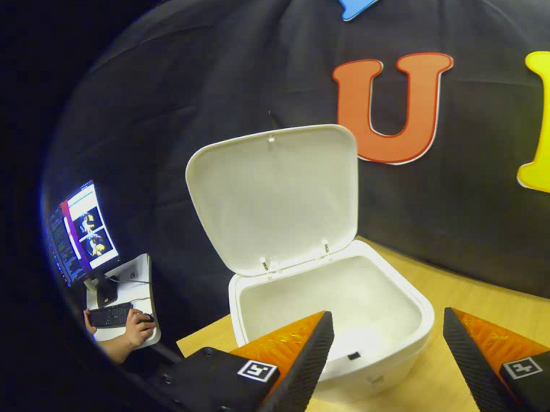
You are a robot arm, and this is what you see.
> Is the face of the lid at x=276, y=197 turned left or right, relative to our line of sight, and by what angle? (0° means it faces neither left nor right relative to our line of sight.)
8° right
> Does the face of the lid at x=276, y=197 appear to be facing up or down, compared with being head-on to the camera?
Down
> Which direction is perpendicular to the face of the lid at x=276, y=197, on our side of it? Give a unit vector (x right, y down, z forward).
(0.14, 0.40, -0.91)
